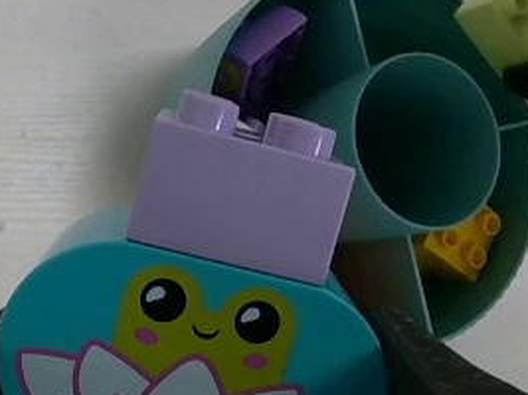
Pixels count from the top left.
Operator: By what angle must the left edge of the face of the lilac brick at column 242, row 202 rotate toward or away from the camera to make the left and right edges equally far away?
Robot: turn it away from the camera by 3 degrees
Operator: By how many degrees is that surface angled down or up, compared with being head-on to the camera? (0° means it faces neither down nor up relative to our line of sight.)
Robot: down by 11 degrees
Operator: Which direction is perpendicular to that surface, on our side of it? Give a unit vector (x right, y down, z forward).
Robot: [0.09, 0.18, -0.98]
